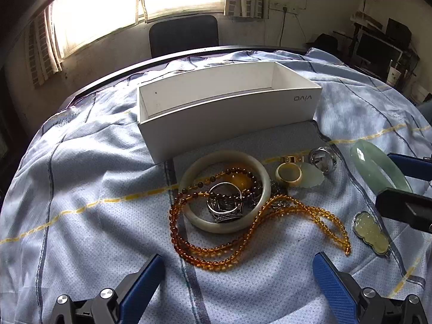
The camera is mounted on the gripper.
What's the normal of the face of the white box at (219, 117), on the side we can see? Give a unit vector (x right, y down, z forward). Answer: (0.35, 0.64, -0.68)
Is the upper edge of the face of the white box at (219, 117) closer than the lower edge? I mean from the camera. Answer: Yep
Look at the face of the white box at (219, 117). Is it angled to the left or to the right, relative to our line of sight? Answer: To the right
